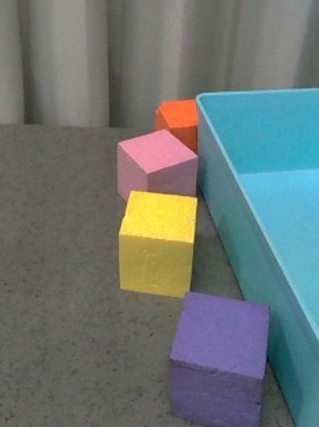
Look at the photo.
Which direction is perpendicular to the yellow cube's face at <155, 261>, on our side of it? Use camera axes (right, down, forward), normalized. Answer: [-0.13, 0.65, -0.75]
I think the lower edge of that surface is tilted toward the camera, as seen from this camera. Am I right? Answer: Nope.
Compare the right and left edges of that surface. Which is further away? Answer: The left edge.
